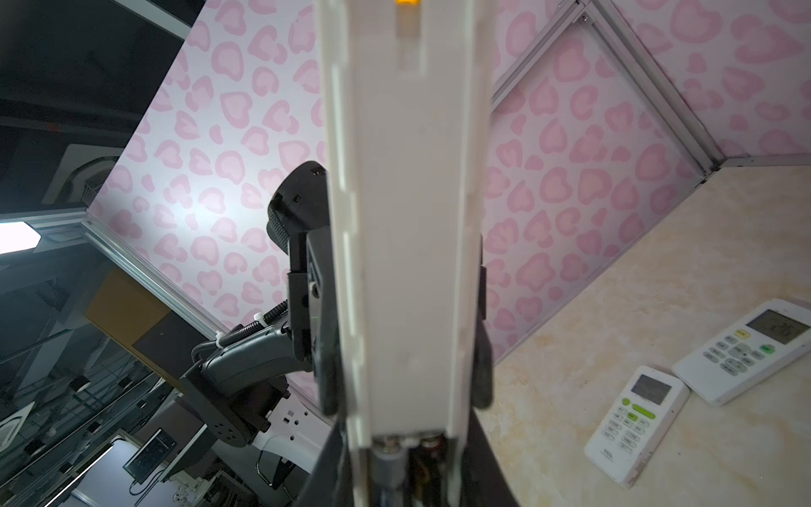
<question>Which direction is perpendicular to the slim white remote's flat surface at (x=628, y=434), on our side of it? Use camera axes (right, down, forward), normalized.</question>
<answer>[-0.73, -0.66, -0.16]</answer>
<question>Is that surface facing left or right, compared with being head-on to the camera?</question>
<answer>left</answer>
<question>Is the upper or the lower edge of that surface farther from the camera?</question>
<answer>upper</answer>
